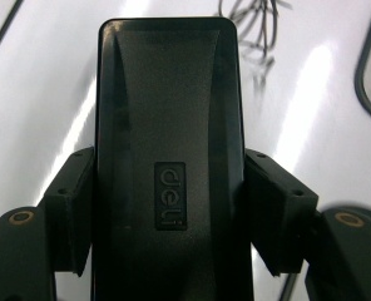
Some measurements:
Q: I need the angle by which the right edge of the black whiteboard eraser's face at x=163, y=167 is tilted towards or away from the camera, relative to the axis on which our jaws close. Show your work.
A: Normal (right, down, forward): (0.12, -0.17, -0.98)
Line between the fingertips: (0.99, 0.00, 0.15)
Result: 2° towards the camera
